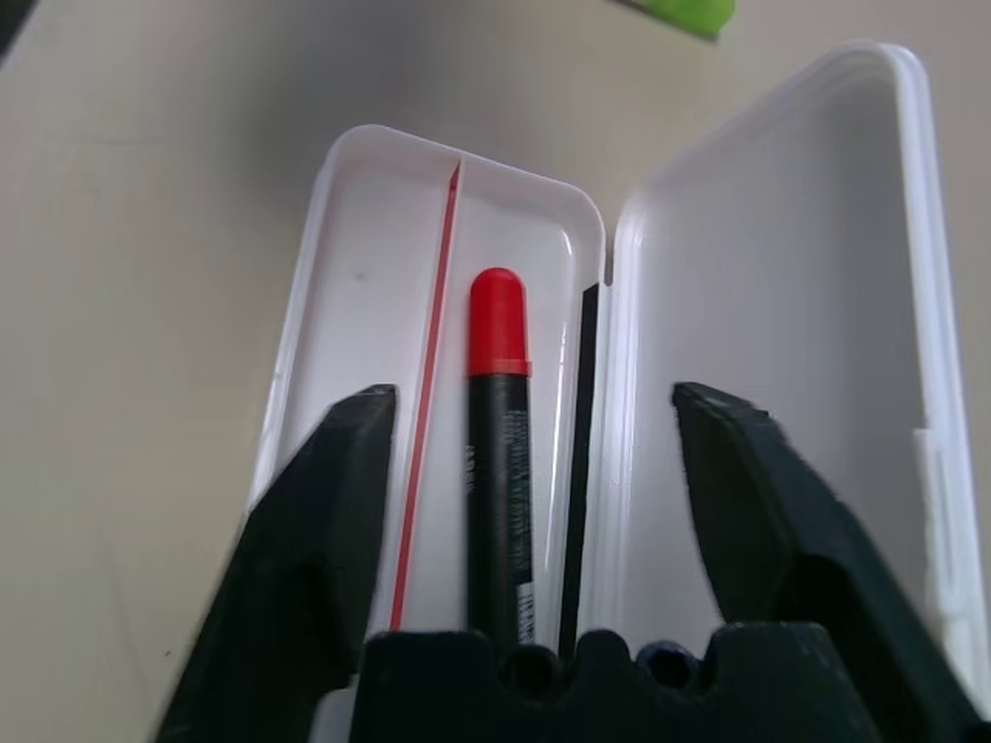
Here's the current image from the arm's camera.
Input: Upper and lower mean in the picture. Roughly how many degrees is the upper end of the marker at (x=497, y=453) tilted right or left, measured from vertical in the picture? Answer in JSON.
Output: {"direction": "left", "degrees": 1}
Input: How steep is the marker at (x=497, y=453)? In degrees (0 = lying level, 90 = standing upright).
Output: 2 degrees
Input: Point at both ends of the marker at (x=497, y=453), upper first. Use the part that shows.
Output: (x=493, y=268) and (x=500, y=652)
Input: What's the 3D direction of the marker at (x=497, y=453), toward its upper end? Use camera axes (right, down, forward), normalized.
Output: x=-0.02, y=-0.97, z=0.25
